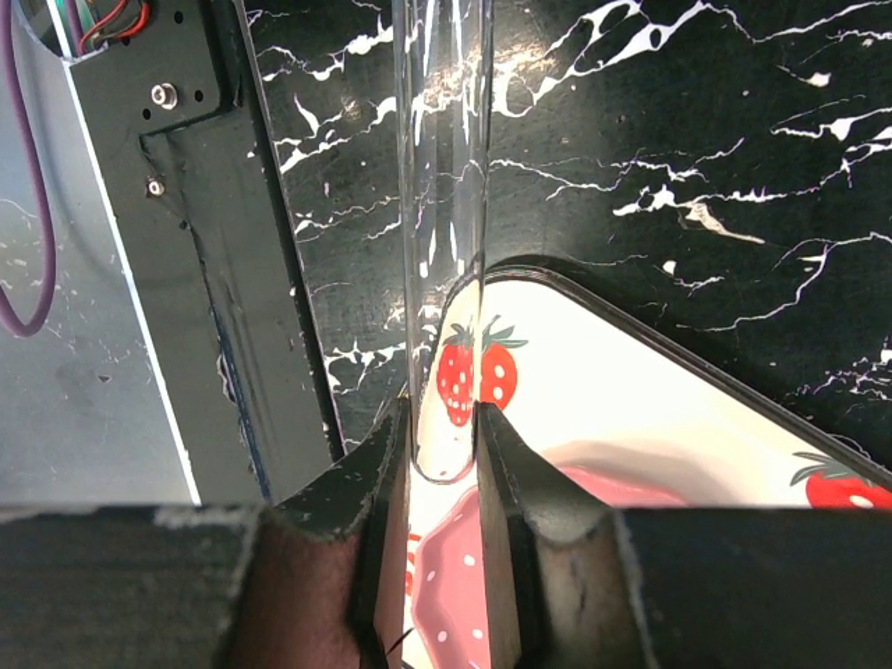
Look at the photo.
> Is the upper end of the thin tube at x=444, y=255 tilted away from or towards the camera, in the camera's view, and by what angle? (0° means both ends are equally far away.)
Towards by 26°.
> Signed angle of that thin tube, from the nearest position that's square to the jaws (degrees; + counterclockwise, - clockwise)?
-1
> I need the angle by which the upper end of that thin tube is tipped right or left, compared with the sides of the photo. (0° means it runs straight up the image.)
0°.
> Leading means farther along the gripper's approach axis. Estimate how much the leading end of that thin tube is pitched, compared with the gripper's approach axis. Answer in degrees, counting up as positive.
71
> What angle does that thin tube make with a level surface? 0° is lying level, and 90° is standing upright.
14°.
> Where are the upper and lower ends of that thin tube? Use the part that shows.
x=444, y=0 and x=443, y=481
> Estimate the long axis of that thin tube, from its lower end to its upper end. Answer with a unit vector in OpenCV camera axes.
(0.00, -0.87, -0.50)
